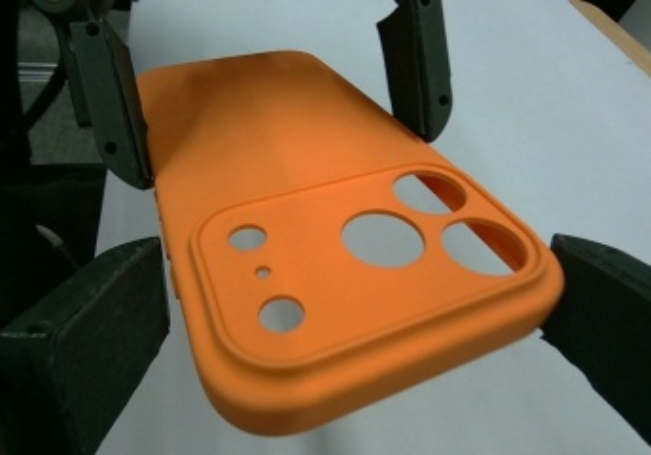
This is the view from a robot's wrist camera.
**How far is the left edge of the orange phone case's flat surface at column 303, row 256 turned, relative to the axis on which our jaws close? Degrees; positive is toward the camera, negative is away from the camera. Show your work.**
Normal (right, down, forward): [0.01, -0.77, -0.64]
Line between the fingertips: [1.00, 0.01, 0.03]
Result: -1

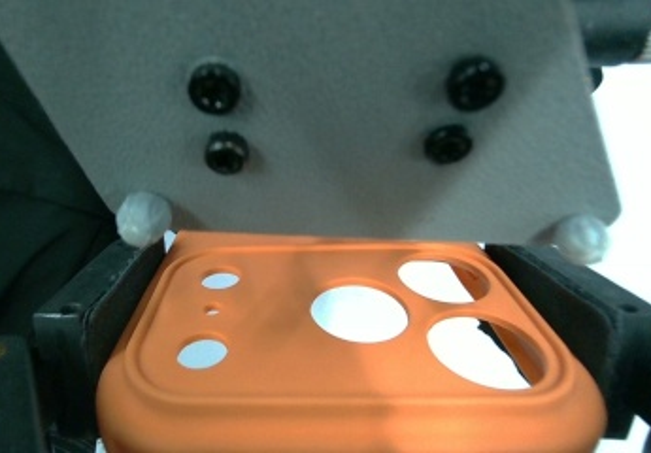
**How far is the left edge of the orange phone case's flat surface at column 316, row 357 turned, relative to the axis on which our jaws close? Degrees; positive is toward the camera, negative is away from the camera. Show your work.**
Normal (right, down, forward): [0.04, -0.86, -0.51]
Line between the fingertips: [1.00, 0.01, 0.10]
Result: -1

